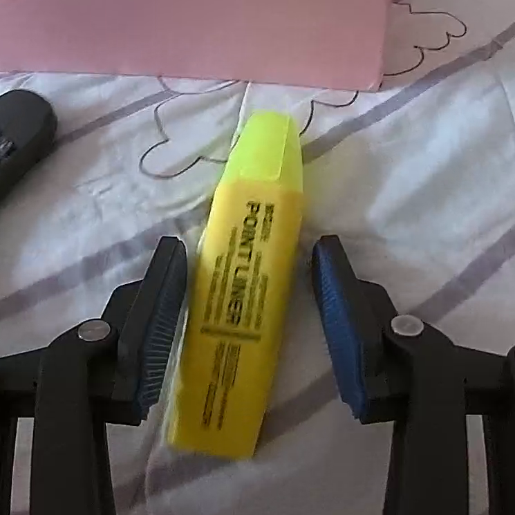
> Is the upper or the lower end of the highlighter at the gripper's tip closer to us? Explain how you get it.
Ends: upper (x=273, y=110); lower (x=211, y=459)
Axis, lower to upper (right, down, forward): (0.15, -0.95, 0.28)
Result: Lower
